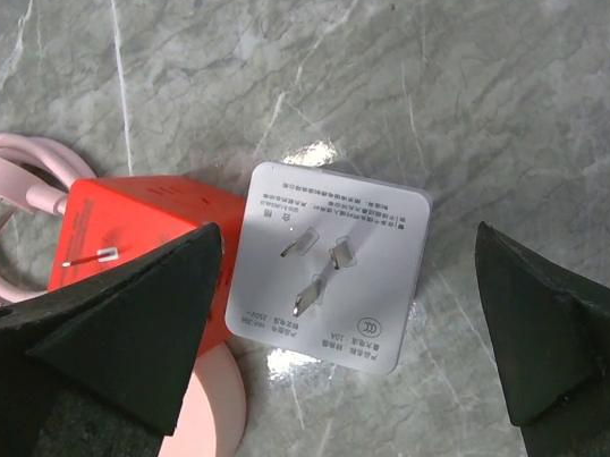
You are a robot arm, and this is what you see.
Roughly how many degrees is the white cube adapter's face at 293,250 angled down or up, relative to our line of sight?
Down by 10 deg.
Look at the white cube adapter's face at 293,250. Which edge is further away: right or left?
The left edge.
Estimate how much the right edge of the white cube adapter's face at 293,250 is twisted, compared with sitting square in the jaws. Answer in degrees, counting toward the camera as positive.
11
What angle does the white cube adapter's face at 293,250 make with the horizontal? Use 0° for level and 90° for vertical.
2 deg.
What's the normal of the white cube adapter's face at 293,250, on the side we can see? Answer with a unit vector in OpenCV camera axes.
x=-0.33, y=0.13, z=-0.94
